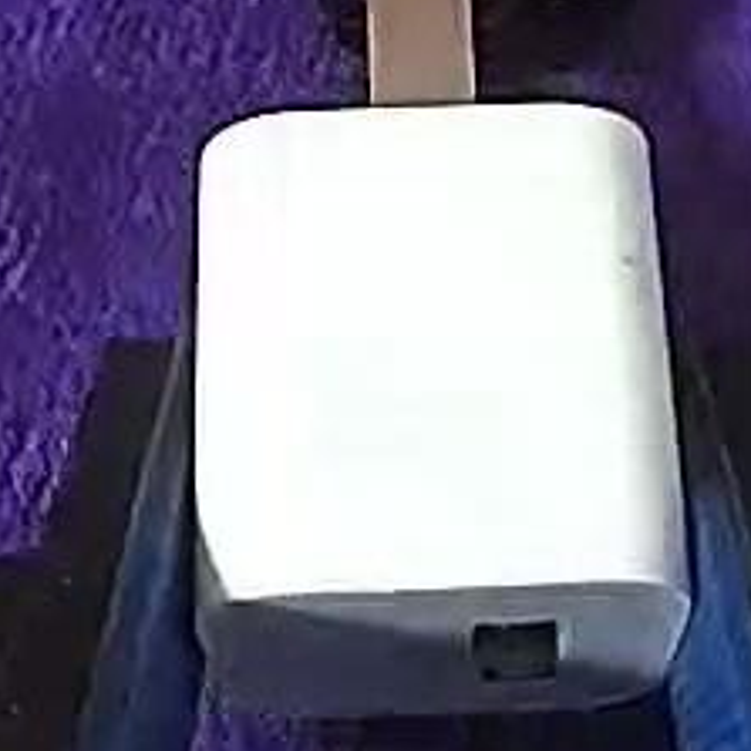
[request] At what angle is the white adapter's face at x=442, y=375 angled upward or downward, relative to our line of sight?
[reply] 22 degrees up
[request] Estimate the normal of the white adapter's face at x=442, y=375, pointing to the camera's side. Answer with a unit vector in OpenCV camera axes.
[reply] x=-0.02, y=-0.37, z=-0.93
